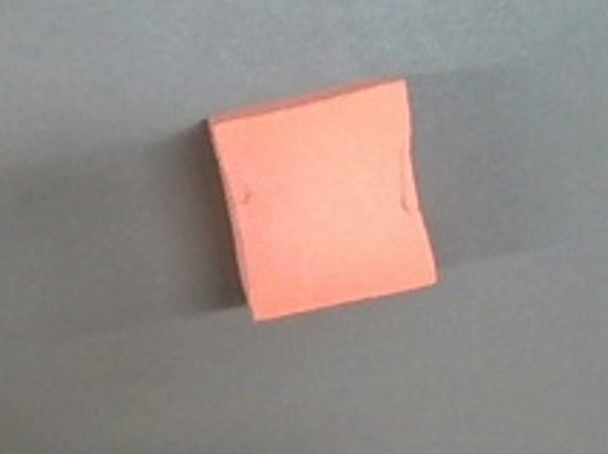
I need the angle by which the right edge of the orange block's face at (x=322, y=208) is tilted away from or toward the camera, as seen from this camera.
2° away

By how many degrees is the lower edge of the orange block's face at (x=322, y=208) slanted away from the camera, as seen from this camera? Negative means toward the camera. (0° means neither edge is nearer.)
3

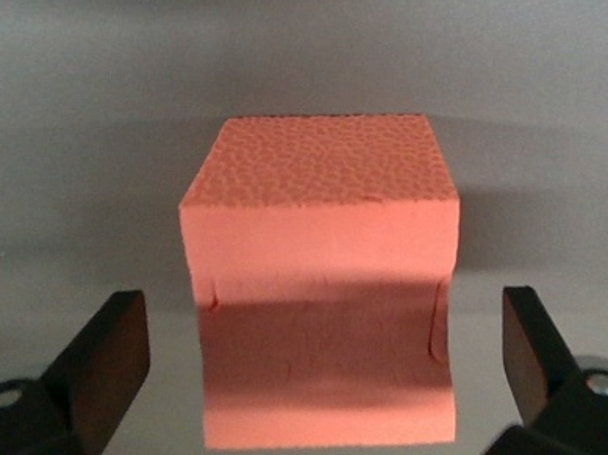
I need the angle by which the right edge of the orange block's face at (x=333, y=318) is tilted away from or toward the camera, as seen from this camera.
3° toward

